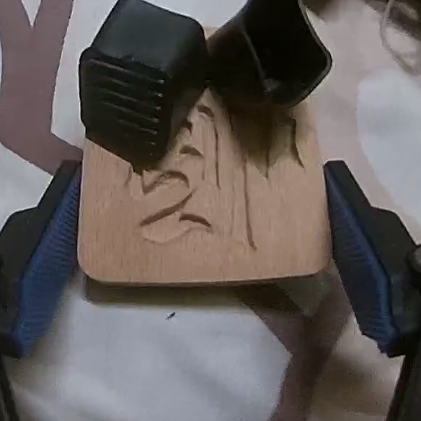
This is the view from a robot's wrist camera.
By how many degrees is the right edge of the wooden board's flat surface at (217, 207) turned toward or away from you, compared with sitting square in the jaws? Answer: away from me by 3°
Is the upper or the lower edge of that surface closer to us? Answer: the lower edge
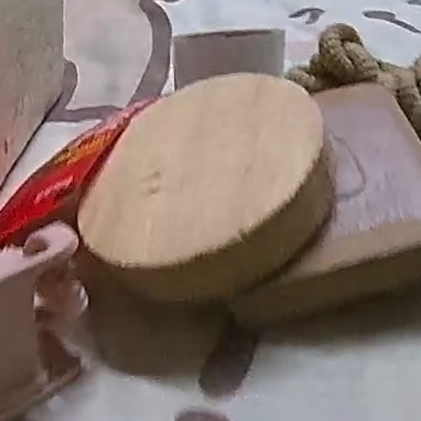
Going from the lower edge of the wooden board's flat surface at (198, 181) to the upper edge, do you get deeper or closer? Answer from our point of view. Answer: deeper
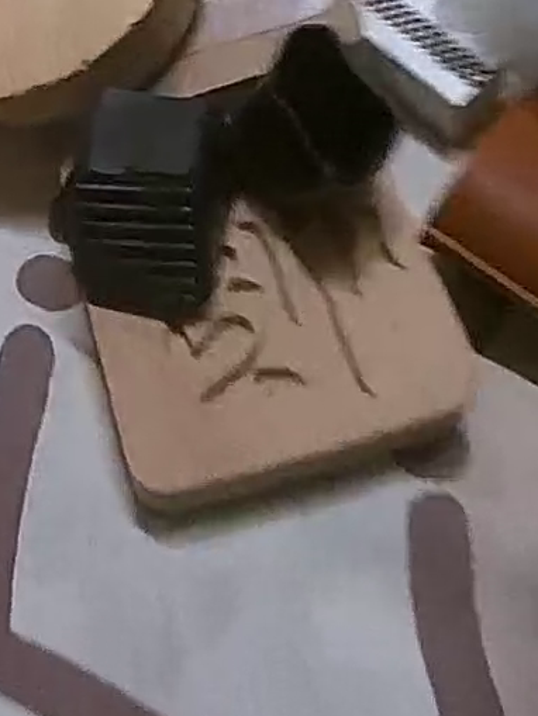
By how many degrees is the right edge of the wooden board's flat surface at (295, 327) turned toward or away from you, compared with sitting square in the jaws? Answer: away from me by 2°
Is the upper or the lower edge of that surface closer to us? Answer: the lower edge
